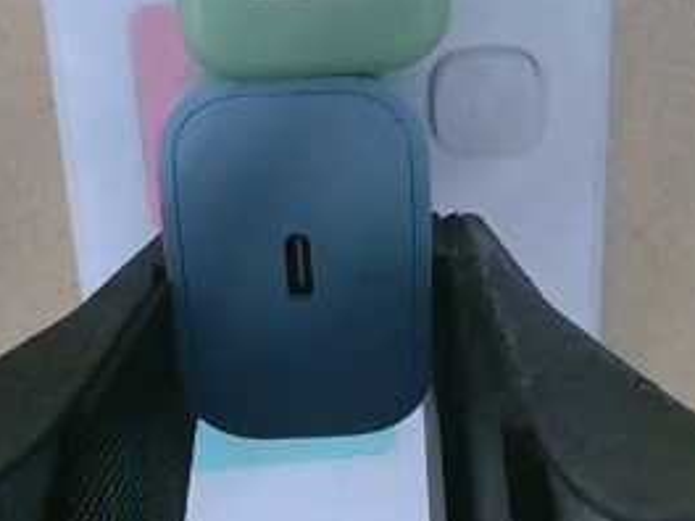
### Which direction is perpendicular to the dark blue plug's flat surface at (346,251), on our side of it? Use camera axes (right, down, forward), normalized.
x=0.01, y=0.42, z=-0.91

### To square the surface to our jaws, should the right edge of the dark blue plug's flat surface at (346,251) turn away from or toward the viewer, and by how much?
Turn it 2 degrees toward the viewer.

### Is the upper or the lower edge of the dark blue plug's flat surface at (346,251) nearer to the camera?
Upper.

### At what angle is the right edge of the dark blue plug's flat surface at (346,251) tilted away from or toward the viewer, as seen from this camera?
0 degrees.

